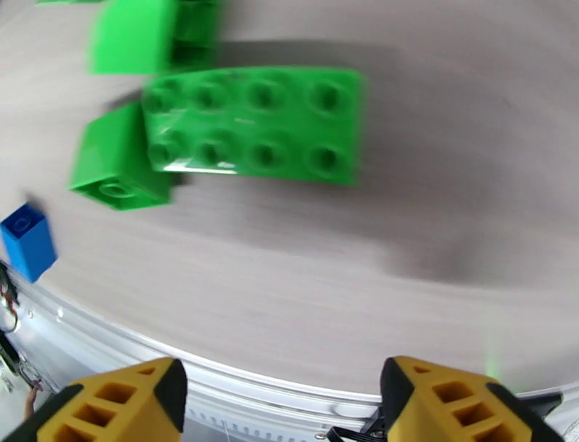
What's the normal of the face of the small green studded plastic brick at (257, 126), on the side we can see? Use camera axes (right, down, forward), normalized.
x=-0.19, y=0.47, z=-0.86
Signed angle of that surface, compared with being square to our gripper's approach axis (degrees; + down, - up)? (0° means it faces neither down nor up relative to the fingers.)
2
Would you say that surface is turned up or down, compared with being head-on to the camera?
Down
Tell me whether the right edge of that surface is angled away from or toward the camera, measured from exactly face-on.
Toward
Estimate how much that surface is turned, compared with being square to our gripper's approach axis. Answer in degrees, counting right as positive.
-11
